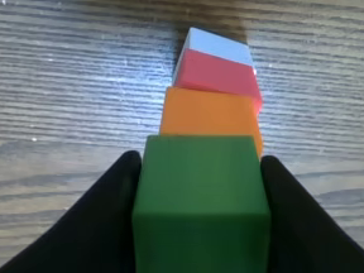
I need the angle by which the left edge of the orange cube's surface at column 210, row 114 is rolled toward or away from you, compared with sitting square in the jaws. 5 degrees toward.
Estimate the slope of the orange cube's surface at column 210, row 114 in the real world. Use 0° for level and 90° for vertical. 82 degrees.
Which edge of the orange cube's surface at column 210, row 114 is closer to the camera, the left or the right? Left.
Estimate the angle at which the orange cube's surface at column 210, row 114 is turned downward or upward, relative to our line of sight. 53 degrees up.
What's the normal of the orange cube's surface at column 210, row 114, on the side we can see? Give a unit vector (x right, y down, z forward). [0.08, -0.76, -0.64]
